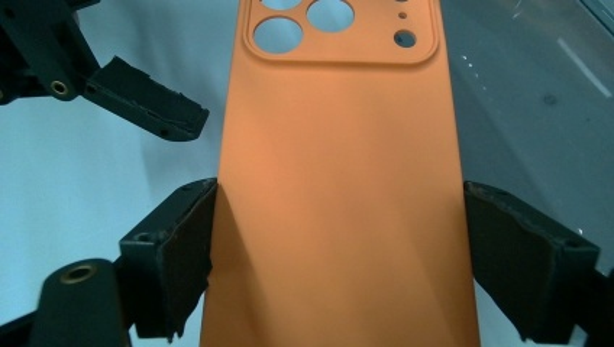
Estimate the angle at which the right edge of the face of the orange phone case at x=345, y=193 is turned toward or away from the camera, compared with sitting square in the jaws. toward the camera by 1°
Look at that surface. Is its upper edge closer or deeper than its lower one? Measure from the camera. deeper
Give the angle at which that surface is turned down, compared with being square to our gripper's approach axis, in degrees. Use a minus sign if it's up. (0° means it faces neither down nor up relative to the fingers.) -32
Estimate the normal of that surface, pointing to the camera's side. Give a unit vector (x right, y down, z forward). x=-0.01, y=-0.25, z=-0.97
